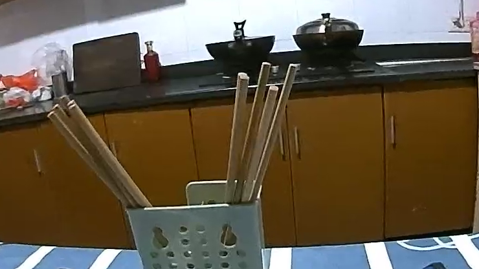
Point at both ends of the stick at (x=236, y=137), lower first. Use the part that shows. (x=229, y=202) and (x=244, y=72)
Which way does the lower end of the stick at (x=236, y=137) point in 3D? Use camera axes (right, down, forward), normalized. [-0.10, 0.88, 0.46]
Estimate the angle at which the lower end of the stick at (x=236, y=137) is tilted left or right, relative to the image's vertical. Left by 7 degrees.
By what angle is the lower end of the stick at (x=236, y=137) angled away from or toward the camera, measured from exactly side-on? Away from the camera by 28 degrees.
